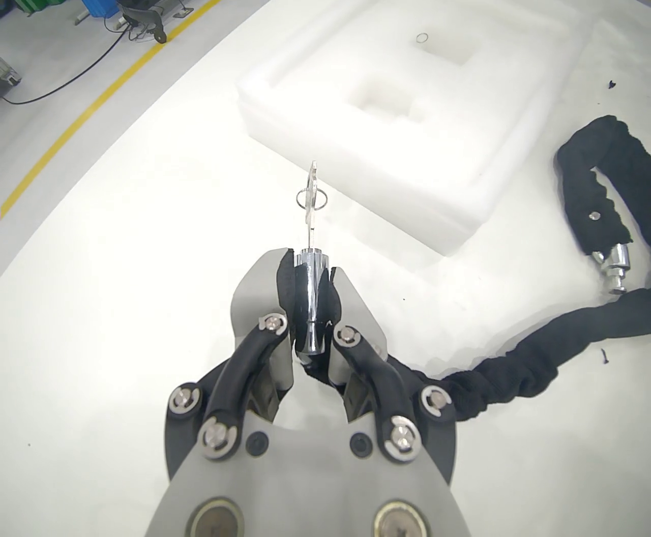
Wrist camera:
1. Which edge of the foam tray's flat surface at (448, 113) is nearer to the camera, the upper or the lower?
Lower
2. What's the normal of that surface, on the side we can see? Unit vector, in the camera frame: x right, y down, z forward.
(-0.04, -0.36, -0.93)
